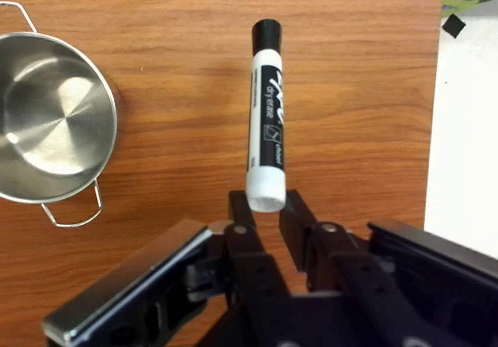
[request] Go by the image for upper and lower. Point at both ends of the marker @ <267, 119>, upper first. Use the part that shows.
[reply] <268, 19> and <265, 212>
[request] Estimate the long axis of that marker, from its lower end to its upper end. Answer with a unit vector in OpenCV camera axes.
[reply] (0.04, -0.89, 0.46)
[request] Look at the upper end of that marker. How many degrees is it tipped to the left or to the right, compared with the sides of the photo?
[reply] right by 1°
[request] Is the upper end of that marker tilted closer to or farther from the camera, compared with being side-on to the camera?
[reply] farther
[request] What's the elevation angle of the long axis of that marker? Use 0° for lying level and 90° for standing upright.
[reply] 38°
